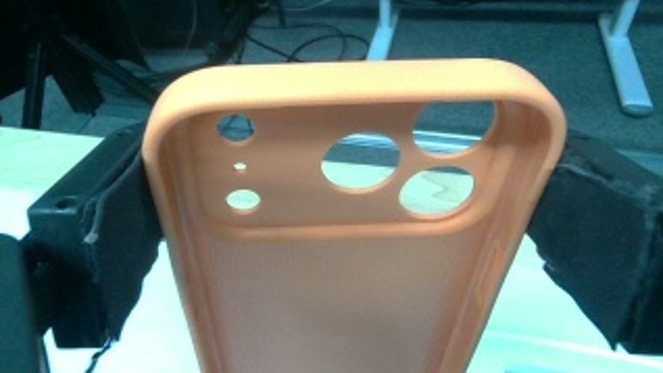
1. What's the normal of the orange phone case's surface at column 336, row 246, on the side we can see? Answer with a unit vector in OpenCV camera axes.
[0.06, 0.58, -0.81]
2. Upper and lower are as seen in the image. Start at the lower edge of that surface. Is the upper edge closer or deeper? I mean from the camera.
Closer
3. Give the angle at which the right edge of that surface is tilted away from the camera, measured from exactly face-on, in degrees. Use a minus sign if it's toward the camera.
5
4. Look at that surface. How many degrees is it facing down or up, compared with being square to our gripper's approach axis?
Down by 10 degrees
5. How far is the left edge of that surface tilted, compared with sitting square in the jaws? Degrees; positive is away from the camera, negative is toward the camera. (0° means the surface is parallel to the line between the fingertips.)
0
